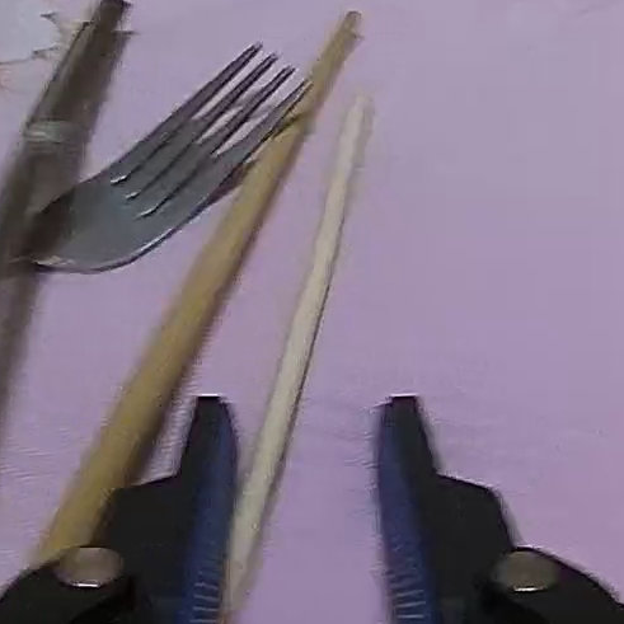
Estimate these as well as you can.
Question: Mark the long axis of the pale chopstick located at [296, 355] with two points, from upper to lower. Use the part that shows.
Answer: [365, 97] and [224, 610]

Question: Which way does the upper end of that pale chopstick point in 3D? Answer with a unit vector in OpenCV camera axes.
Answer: [0.21, -0.80, 0.56]

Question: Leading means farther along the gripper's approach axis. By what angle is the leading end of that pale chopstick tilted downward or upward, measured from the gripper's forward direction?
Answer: 33° upward

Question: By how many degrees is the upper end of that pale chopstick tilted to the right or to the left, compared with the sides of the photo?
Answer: 15° to the right

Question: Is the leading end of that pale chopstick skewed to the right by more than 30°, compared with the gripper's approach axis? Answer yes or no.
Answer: No

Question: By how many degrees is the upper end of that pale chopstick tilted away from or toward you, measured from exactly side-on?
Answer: 35° away from me

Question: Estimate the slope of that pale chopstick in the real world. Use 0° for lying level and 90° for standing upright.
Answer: 2°

